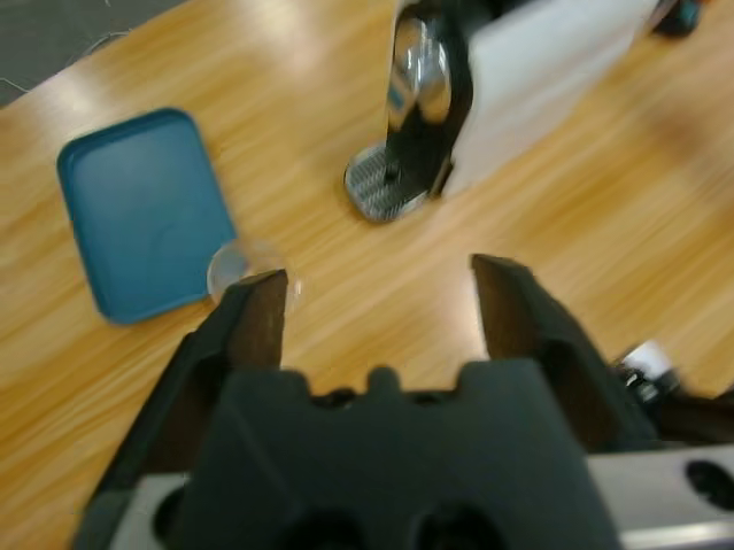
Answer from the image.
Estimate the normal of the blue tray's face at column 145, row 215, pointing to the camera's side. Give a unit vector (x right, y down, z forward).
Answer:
(0.03, -0.19, -0.98)
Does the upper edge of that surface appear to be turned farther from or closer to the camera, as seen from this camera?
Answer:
farther
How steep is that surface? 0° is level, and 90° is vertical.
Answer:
1°
